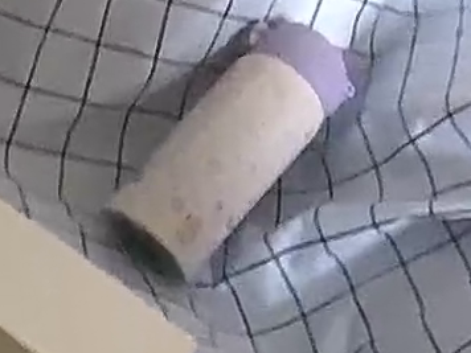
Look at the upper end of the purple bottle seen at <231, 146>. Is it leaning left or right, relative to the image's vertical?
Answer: right
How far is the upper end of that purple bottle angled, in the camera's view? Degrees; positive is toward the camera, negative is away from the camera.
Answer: -27
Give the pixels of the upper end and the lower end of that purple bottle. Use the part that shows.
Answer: <324, 33> and <137, 262>
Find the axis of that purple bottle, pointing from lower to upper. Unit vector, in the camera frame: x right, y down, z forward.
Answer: (0.57, -0.70, 0.43)
